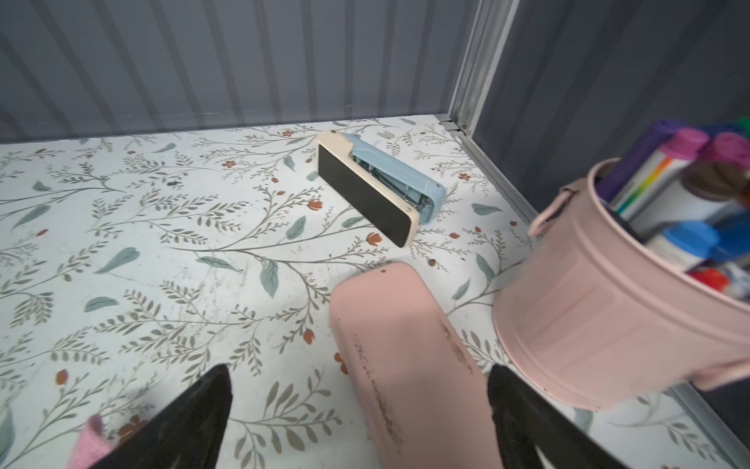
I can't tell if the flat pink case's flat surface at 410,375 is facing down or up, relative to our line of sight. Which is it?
up
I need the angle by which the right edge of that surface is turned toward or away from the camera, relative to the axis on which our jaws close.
1 degree away
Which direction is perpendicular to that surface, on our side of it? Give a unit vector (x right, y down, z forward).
x=0.05, y=-0.67, z=-0.74
